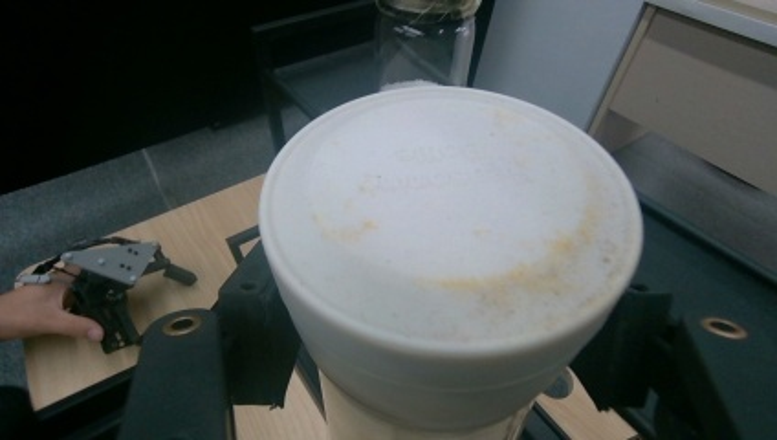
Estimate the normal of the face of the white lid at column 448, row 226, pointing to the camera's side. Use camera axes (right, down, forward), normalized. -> x=0.00, y=-0.64, z=-0.77
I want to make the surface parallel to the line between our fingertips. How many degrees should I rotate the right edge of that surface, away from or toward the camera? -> 0 deg
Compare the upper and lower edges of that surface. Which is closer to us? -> The lower edge
